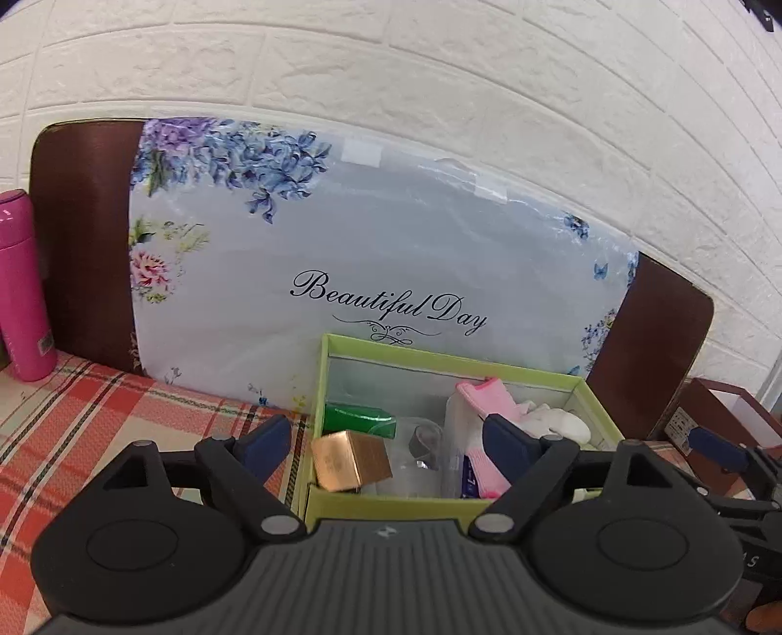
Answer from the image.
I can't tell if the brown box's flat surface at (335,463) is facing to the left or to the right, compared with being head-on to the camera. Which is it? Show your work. Normal (right, down, forward): (-0.26, -0.30, -0.92)
Result: to the left
